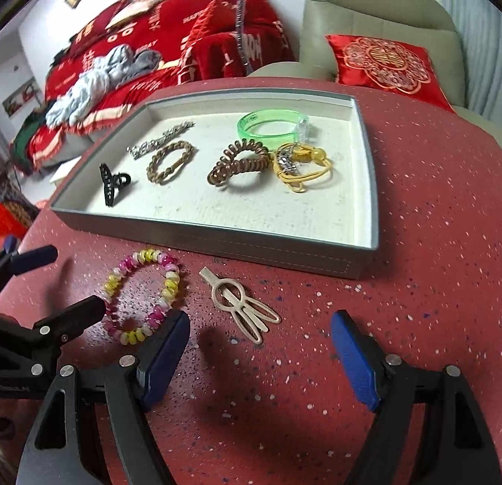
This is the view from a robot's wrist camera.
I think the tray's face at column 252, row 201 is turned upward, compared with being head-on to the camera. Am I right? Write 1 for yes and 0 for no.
1
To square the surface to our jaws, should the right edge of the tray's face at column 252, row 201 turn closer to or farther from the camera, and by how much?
Turn it 6 degrees farther from the camera
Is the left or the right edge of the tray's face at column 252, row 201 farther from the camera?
Left
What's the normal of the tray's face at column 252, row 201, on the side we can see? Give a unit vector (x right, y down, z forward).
[-0.13, -0.53, -0.84]
